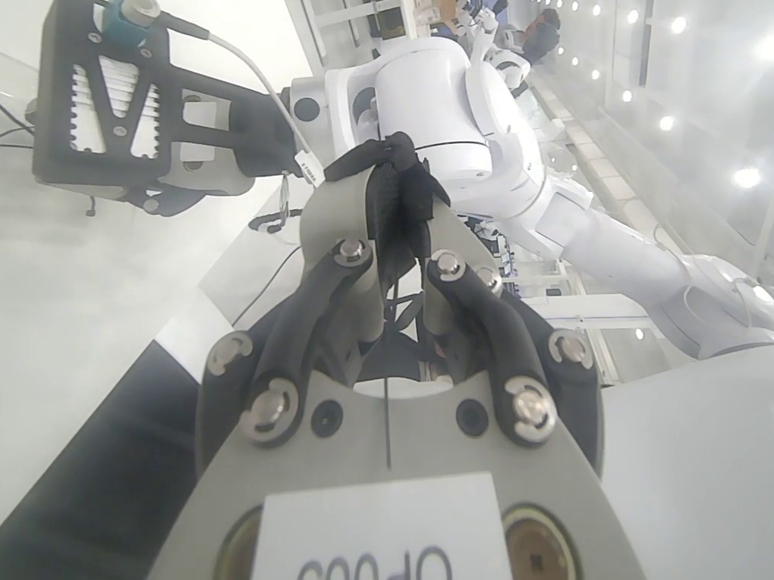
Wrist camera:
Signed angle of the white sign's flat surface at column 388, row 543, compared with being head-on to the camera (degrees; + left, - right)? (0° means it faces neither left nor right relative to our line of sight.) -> 4
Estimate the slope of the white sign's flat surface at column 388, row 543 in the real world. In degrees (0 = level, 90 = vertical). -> 79 degrees
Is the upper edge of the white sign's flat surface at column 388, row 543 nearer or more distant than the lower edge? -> more distant
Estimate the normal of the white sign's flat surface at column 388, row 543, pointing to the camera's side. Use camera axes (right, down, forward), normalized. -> (-0.07, -0.66, -0.75)
